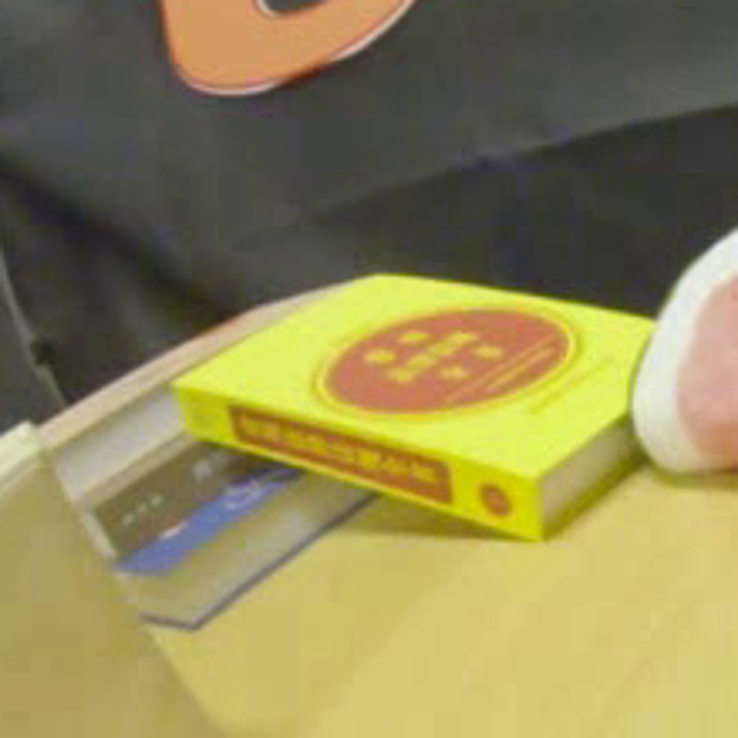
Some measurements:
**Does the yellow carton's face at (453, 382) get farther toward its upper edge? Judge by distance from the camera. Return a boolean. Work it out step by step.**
Normal (right, down, forward): [-0.16, -0.85, -0.50]
Result: True

